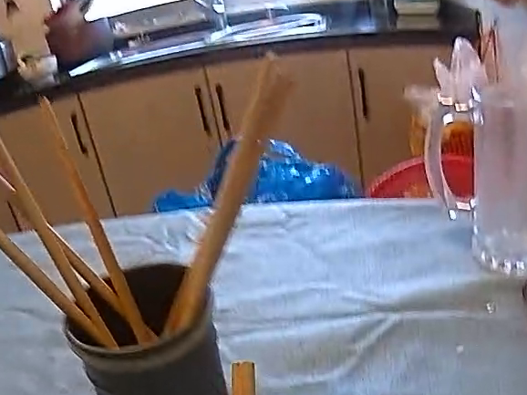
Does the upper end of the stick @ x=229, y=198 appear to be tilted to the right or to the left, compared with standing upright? right
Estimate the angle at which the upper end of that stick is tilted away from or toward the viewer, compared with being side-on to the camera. 14 deg toward
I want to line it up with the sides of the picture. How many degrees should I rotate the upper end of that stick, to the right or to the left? turn it 22 deg left
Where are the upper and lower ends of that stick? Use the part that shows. x=286, y=60 and x=176, y=338
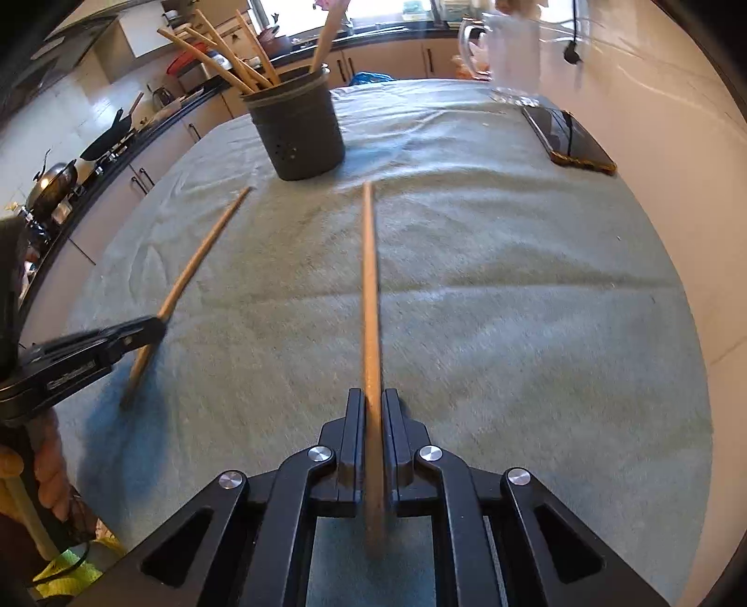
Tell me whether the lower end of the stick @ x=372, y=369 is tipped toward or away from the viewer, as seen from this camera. toward
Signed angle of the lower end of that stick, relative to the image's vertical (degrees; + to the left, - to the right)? -1
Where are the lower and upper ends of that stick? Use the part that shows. x=376, y=554 and x=367, y=182
